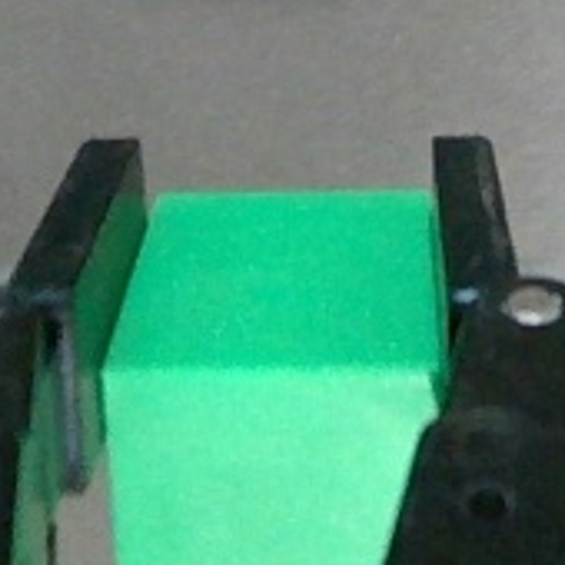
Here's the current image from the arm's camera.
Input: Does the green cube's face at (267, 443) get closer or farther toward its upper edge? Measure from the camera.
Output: closer
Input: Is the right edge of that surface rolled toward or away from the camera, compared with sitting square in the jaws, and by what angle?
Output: 1 deg toward
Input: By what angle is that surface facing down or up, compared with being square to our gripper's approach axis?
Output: 5 deg down
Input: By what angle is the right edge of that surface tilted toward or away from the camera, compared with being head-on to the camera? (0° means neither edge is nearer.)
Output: 6 deg toward
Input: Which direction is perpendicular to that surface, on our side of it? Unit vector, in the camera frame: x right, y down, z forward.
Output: x=-0.08, y=0.52, z=-0.85
